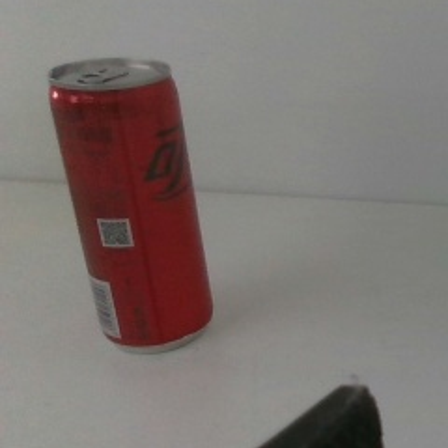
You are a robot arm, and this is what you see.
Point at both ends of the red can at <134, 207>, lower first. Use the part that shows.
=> <161, 350> and <107, 59>
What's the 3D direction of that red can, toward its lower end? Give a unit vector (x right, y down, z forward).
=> [0.12, 0.92, 0.38]
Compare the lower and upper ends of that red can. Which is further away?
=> lower
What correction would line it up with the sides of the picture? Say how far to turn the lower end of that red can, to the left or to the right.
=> turn it 11° left
